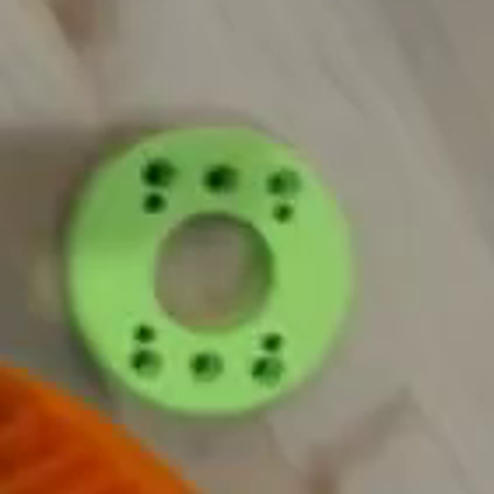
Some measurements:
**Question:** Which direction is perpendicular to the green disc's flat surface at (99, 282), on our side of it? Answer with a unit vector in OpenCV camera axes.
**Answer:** x=0.29, y=0.06, z=-0.96

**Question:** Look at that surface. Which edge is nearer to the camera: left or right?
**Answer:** Left

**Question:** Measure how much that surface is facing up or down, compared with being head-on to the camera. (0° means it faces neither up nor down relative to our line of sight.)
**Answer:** Down by 5 degrees

